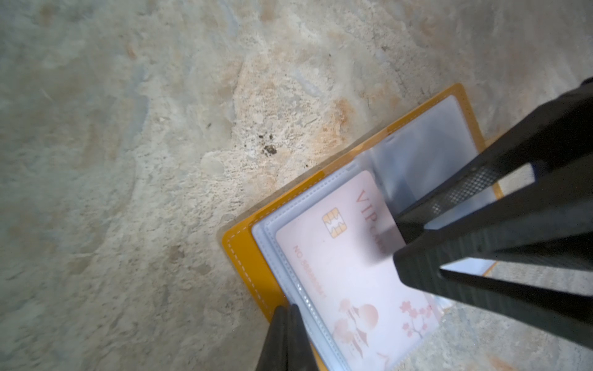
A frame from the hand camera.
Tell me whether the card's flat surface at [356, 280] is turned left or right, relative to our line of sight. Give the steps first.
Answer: Normal (right, down, forward): x=0.26, y=-0.09, z=-0.96
Result: Right.
